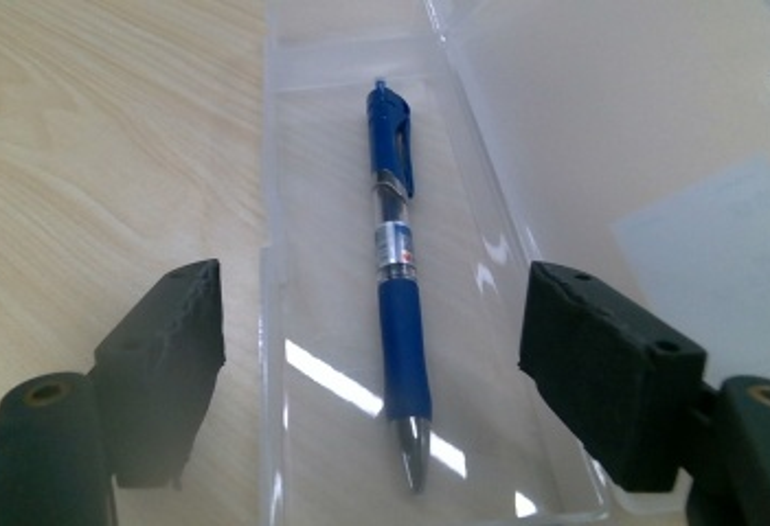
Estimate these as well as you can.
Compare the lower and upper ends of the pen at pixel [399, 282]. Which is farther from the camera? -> Upper.
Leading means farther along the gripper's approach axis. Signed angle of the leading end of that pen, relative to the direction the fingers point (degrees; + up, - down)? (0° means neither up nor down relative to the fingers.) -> 40
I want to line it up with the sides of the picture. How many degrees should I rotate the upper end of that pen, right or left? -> Turn it 4 deg right.
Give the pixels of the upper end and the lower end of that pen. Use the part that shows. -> [385, 81] and [412, 492]
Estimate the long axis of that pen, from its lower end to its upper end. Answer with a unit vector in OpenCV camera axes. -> x=-0.04, y=-0.85, z=0.52
